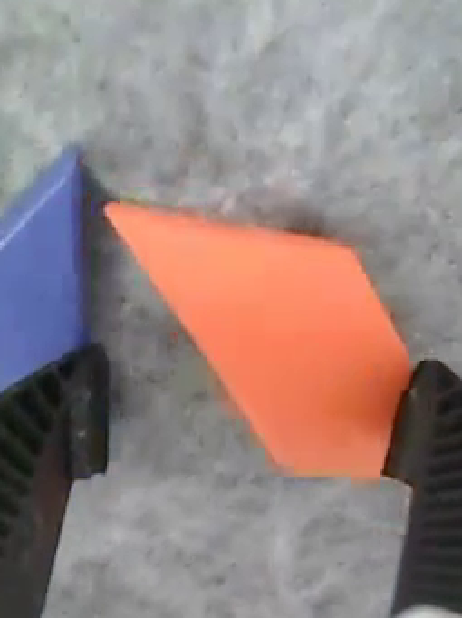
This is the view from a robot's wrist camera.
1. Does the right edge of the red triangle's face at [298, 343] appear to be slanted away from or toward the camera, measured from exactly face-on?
away
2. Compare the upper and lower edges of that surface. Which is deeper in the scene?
lower
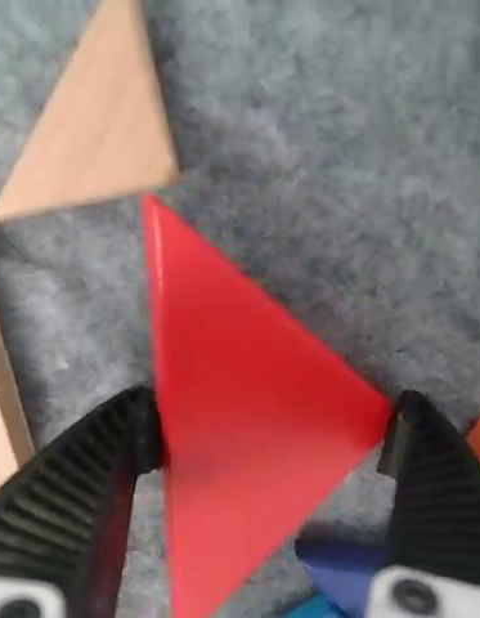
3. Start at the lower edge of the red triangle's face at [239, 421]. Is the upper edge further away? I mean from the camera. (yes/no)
no
